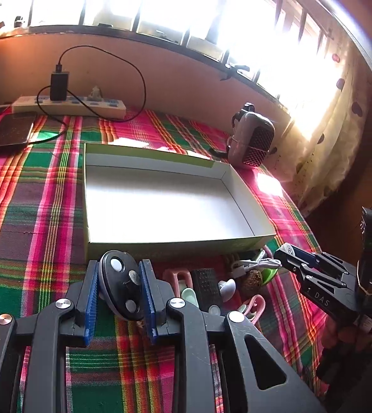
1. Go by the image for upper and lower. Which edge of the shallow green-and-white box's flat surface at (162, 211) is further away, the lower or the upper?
upper
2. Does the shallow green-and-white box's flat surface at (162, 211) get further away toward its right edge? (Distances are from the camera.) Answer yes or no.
yes
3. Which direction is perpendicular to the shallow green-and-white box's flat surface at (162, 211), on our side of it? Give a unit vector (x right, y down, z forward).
(0.43, -0.65, -0.62)
